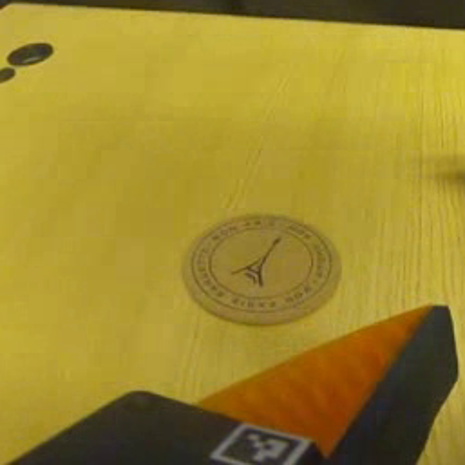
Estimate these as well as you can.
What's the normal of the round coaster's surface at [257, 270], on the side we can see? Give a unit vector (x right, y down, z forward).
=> [-0.17, -0.70, -0.70]
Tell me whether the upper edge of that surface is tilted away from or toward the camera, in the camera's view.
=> away from the camera
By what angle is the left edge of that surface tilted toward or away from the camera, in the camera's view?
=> away from the camera by 12 degrees
